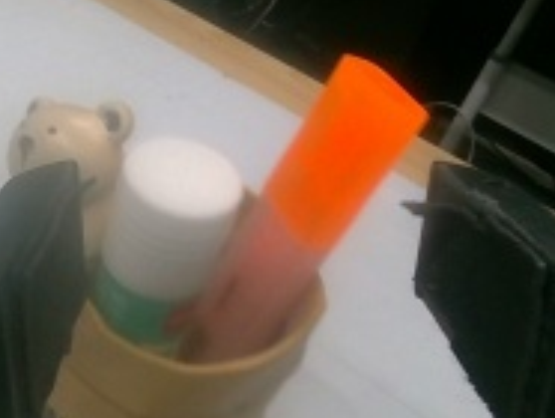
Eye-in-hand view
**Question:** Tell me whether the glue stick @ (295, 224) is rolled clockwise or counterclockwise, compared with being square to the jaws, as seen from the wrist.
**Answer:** clockwise

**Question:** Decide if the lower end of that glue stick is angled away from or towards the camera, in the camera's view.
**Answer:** away from the camera

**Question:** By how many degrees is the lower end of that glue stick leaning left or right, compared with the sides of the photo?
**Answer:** 32 deg left

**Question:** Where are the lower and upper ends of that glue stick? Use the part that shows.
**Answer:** (202, 372) and (389, 74)

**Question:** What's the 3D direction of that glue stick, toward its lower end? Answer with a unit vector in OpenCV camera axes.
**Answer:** x=-0.48, y=0.79, z=0.39

